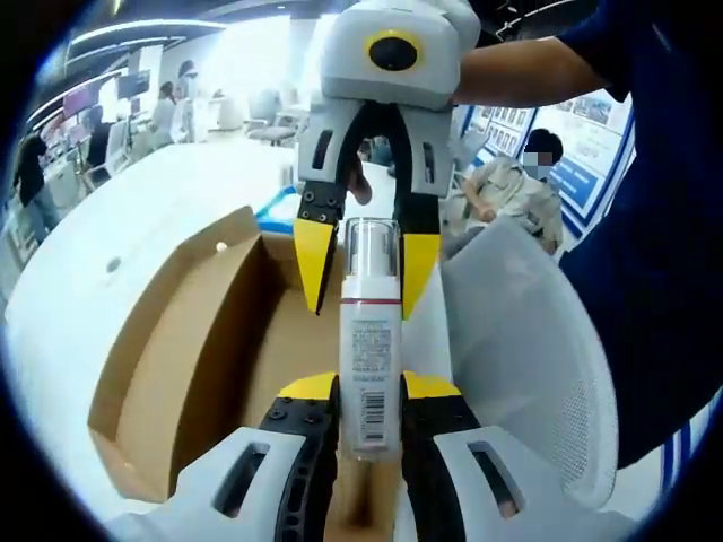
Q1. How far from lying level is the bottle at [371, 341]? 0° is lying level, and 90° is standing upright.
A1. 30 degrees

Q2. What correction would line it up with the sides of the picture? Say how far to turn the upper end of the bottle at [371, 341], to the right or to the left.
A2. Turn it 2 degrees to the left

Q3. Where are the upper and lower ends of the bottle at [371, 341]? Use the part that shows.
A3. [374, 219] and [367, 462]

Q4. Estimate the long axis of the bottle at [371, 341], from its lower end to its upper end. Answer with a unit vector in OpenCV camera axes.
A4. x=0.04, y=-0.96, z=0.28

